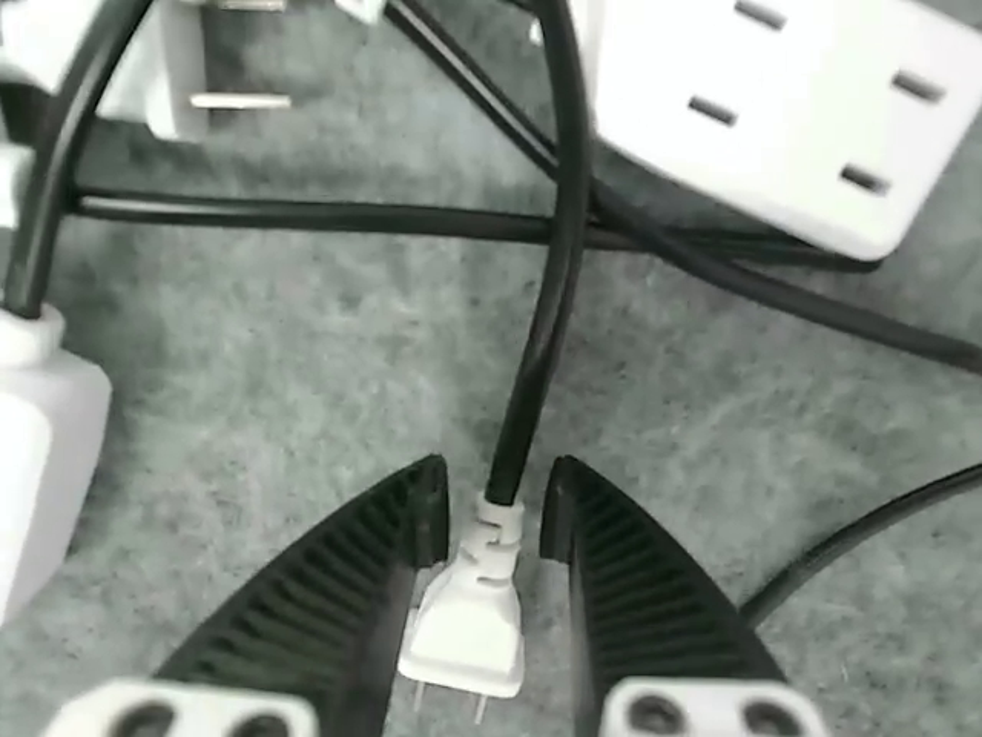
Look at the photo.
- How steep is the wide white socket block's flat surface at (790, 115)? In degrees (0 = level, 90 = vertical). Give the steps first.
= Normal (right, down, forward): x=-0.05, y=0.31, z=-0.95
Up: x=0.01, y=0.35, z=-0.93
Result: 4 deg.
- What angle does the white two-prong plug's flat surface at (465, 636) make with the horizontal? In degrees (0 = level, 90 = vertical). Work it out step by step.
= Normal (right, down, forward): x=-0.03, y=0.32, z=-0.95
Up: x=0.01, y=0.35, z=-0.93
Result: 3 deg.
